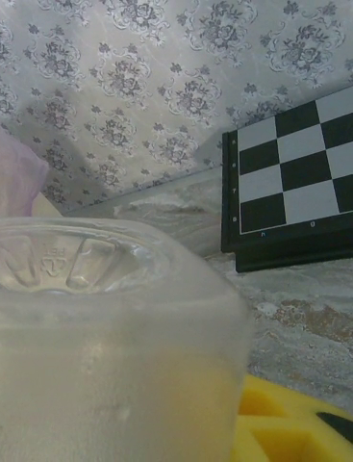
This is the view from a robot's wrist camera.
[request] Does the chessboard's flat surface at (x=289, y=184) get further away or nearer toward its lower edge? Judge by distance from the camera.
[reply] nearer
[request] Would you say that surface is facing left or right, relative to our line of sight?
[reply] left
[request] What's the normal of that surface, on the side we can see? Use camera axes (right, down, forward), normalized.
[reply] (-0.45, -0.57, -0.69)
